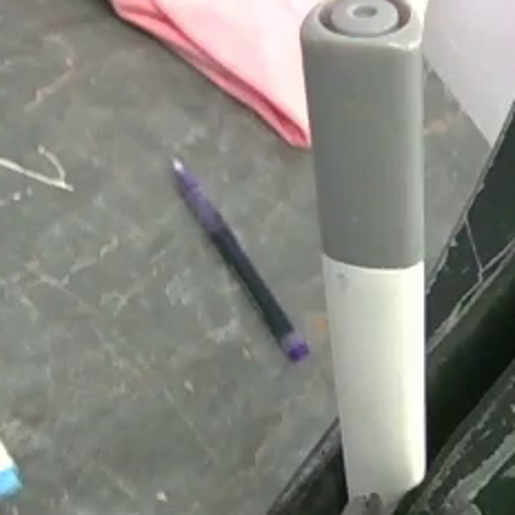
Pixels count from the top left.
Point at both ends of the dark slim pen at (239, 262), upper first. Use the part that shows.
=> (171, 161) and (303, 358)
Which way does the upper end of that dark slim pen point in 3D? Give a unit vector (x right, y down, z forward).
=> [-0.52, -0.77, 0.38]
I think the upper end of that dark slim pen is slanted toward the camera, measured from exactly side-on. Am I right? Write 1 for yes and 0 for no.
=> 0
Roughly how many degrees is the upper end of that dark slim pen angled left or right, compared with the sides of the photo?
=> 34° left.
